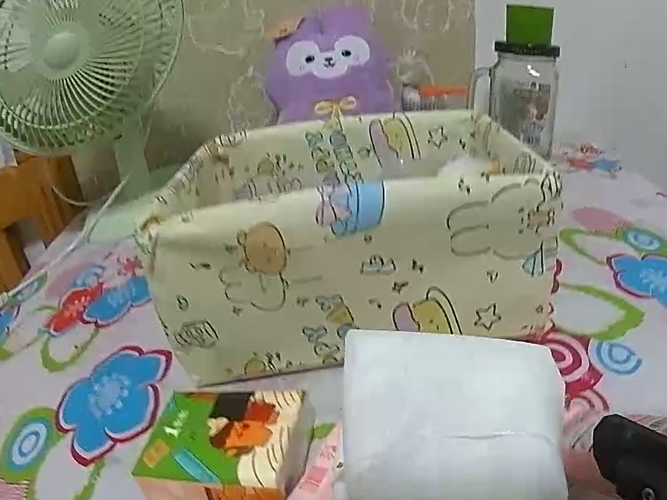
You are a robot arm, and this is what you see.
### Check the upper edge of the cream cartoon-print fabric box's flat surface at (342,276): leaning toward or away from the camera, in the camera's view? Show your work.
Normal (right, down, forward): (0.04, 0.49, -0.87)
Result: toward the camera

